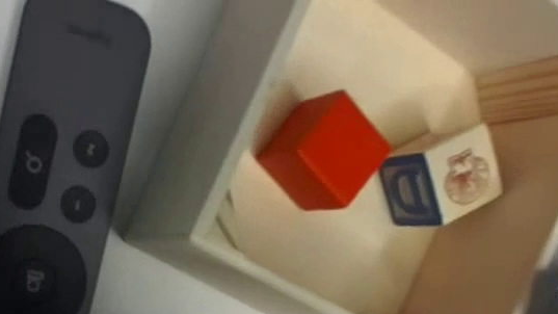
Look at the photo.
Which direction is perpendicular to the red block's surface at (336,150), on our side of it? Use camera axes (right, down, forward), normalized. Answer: x=0.47, y=-0.06, z=-0.88
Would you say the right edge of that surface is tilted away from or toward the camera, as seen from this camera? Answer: Away.
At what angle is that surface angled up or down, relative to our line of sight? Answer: Up by 4°.
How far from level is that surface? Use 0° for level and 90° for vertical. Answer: 2°.
